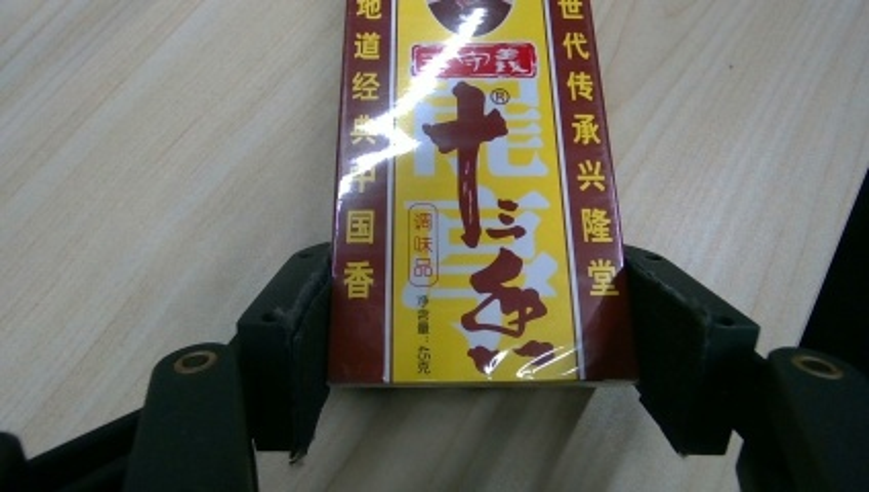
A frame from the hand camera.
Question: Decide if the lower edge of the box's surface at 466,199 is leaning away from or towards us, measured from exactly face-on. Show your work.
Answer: Normal (right, down, forward): x=-0.01, y=-0.26, z=-0.97
Result: Towards

